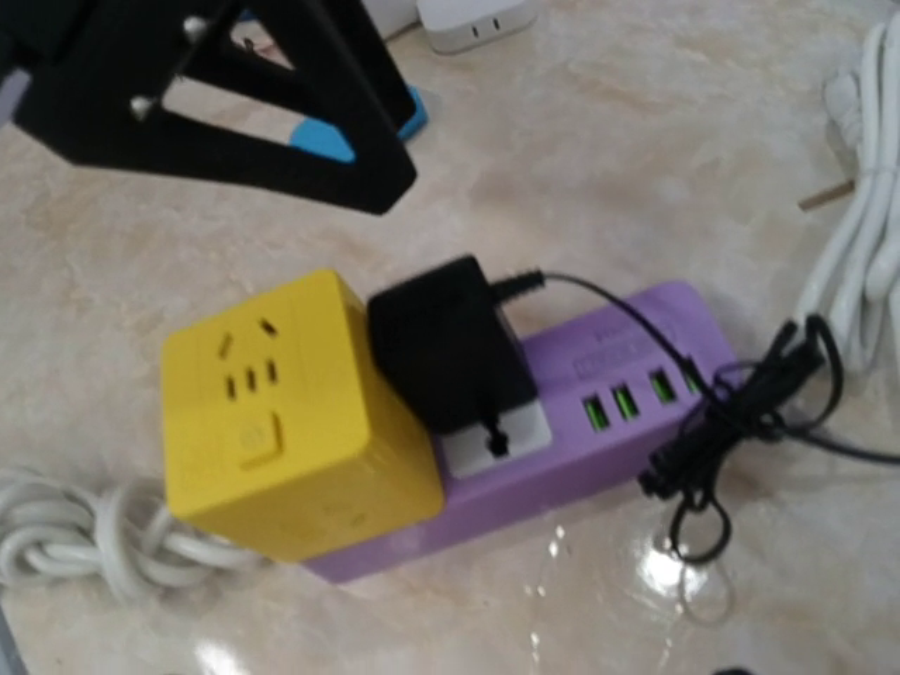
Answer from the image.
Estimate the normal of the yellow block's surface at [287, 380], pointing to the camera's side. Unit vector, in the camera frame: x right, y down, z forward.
(-0.29, -0.48, -0.83)
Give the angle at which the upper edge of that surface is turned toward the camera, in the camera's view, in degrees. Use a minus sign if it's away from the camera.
-29
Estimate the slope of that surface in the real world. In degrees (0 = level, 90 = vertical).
4 degrees
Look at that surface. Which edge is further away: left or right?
the left edge
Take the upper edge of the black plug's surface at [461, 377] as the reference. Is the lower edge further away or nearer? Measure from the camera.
further away
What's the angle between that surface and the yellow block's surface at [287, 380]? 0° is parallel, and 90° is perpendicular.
85 degrees
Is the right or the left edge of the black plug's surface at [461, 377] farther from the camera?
the right edge
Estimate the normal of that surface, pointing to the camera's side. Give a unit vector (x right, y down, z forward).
(0.23, 0.75, -0.62)
